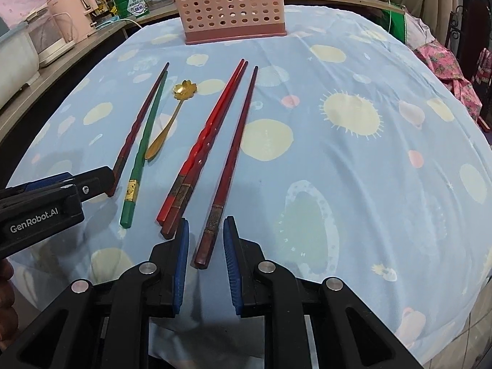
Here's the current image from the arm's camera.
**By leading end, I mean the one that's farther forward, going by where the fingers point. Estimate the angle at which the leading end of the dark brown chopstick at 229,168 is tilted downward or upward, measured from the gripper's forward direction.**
38° up

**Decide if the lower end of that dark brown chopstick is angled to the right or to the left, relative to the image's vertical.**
left

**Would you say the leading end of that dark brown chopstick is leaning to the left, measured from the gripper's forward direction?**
no

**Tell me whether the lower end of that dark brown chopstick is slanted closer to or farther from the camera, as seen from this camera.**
closer

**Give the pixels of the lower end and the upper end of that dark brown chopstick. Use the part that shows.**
199,269 and 256,66

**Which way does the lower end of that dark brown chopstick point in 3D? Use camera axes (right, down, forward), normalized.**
(-0.18, 0.80, -0.57)

